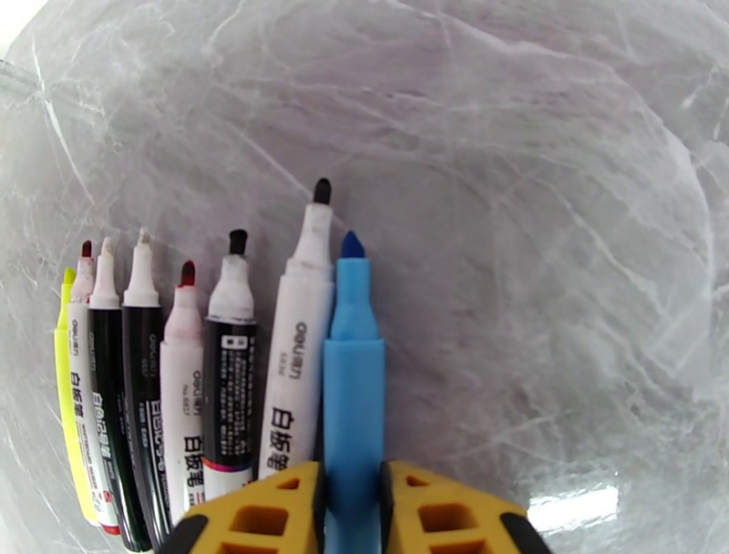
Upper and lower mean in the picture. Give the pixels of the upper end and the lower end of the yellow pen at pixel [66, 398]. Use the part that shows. [64, 268] and [92, 525]
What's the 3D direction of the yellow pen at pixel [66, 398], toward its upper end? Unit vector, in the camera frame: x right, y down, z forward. x=0.02, y=-1.00, z=0.09
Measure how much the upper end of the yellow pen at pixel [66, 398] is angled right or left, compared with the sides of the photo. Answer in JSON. {"direction": "left", "degrees": 6}
